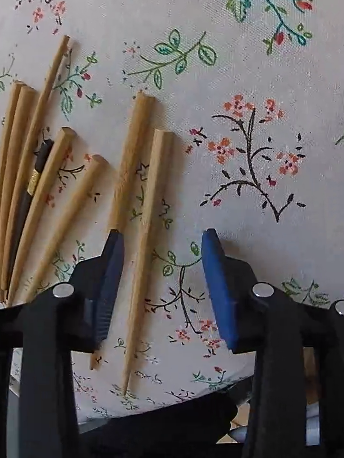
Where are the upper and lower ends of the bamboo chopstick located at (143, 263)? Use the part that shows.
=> (163, 130) and (123, 393)
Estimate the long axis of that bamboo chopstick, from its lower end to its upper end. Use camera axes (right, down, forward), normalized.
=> (0.16, -0.86, -0.49)
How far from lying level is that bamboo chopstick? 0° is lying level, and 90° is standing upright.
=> 0°
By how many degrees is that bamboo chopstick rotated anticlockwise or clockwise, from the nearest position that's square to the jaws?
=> clockwise by 8°
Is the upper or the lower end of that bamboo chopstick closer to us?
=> upper
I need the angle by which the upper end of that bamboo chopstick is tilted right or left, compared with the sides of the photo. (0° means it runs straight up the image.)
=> right by 9°
